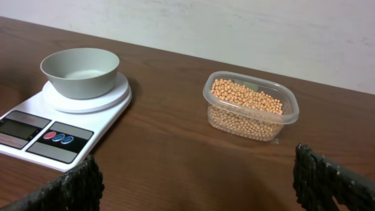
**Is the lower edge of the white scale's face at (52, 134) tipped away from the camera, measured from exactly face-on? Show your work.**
Normal (right, down, forward): x=0.09, y=-0.73, z=-0.68
Result: No.

